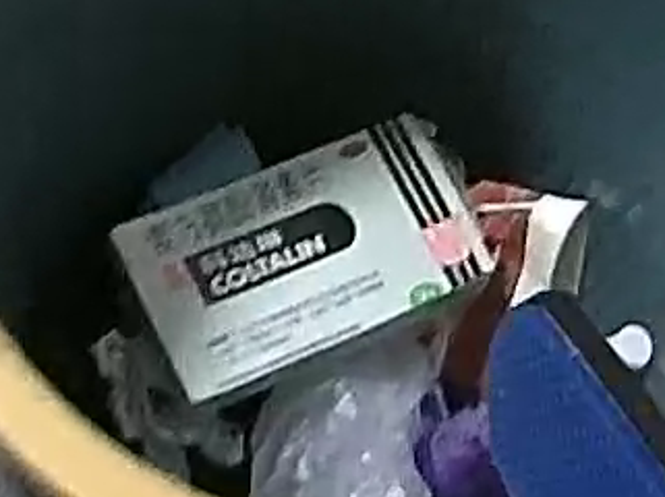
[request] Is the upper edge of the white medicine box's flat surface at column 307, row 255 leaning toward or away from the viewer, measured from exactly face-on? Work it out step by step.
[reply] Normal (right, down, forward): x=0.24, y=-0.36, z=-0.90
Result: Away
